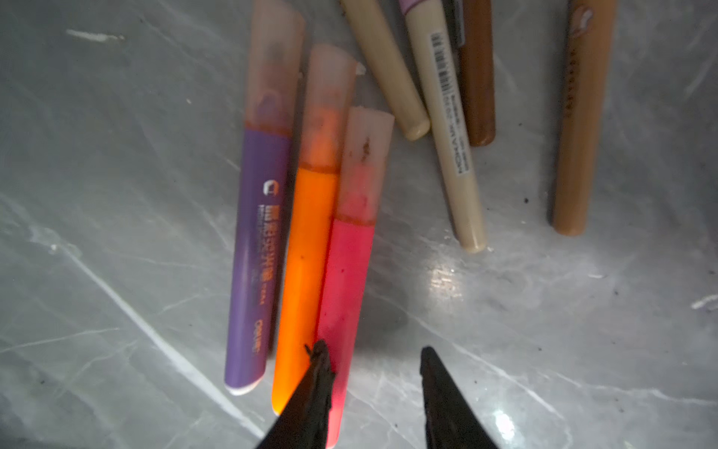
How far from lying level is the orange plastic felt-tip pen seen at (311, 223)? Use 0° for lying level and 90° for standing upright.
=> 3°.
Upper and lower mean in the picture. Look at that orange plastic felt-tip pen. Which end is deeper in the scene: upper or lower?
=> The lower end.
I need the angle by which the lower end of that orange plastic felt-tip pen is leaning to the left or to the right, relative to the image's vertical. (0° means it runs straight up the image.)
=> 8° to the left.
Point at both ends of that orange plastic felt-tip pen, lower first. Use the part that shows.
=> (285, 414) and (336, 47)
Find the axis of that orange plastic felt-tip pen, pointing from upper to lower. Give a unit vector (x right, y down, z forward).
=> (-0.17, 0.96, 0.20)
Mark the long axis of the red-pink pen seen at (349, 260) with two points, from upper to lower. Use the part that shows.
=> (367, 108) and (329, 447)
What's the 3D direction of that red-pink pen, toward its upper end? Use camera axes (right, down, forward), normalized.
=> (0.12, -0.97, -0.20)
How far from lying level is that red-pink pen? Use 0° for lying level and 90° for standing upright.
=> 3°.
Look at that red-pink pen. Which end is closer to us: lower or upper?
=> The upper end.
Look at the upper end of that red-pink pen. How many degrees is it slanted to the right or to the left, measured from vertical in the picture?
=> 6° to the right.
